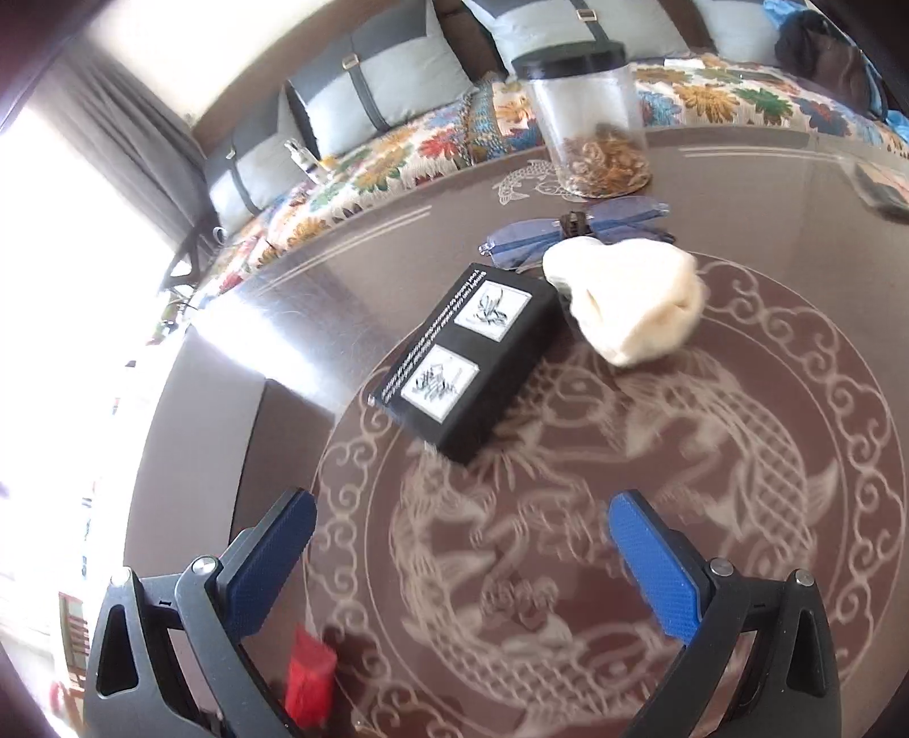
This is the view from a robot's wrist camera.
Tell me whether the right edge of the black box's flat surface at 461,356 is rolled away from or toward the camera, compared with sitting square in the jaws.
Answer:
toward the camera
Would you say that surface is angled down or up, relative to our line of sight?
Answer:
up
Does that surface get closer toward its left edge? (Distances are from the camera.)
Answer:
no
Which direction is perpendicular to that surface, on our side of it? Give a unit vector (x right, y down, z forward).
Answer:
(-0.40, -0.47, -0.78)
